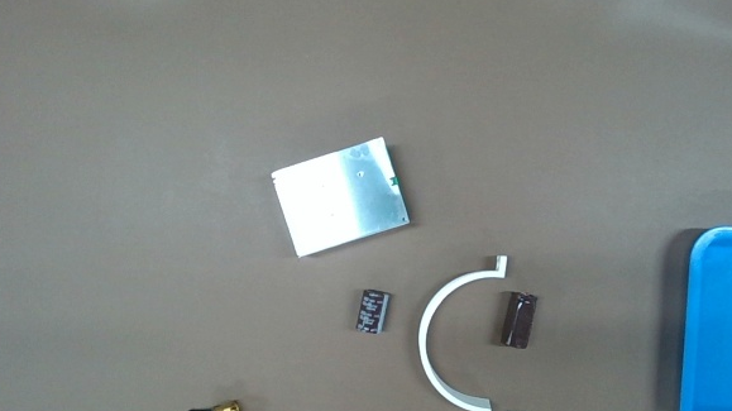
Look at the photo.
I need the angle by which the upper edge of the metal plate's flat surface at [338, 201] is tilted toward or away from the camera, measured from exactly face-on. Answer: away by 2 deg
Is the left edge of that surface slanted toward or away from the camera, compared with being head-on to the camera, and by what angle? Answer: away by 7 deg
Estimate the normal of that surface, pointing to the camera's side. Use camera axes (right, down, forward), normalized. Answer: [-0.06, -0.02, -1.00]
